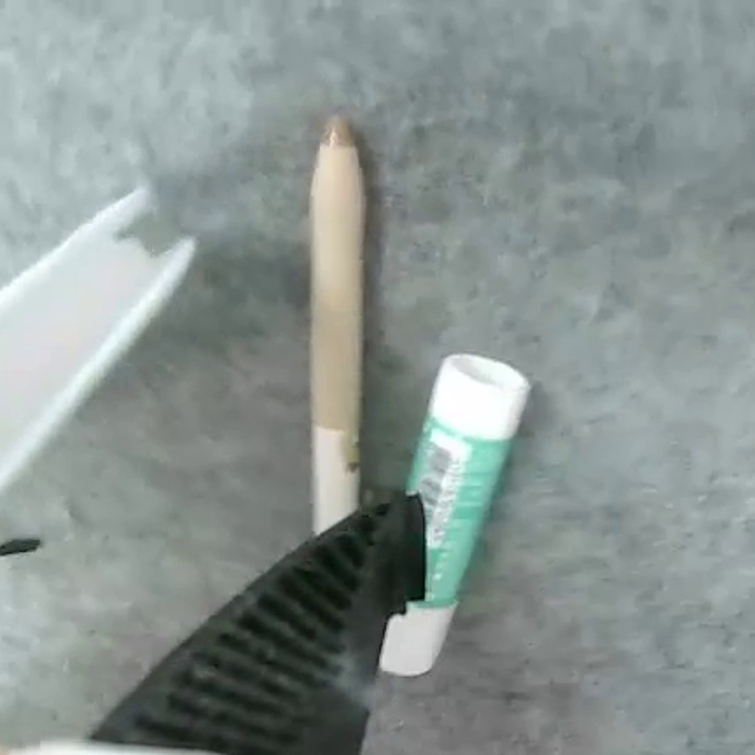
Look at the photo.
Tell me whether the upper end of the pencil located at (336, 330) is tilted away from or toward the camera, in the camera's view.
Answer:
toward
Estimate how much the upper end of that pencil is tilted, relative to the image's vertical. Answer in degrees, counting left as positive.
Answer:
1
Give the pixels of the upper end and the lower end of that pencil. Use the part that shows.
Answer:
(334, 117) and (337, 531)
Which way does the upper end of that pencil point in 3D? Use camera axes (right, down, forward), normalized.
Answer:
(0.01, -0.96, -0.29)
